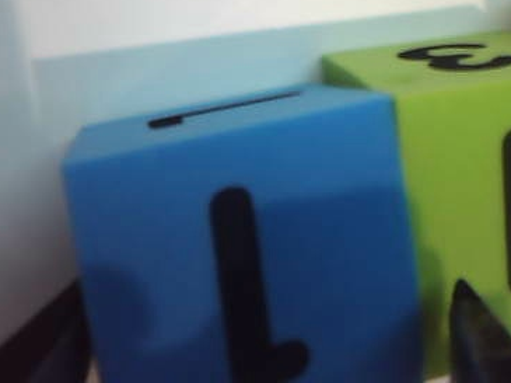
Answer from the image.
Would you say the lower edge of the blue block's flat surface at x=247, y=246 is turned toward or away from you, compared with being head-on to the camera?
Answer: away
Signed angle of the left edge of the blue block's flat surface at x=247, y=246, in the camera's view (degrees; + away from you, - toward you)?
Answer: -12
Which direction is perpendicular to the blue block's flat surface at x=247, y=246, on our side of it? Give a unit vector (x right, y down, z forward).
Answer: x=0.20, y=0.27, z=-0.94
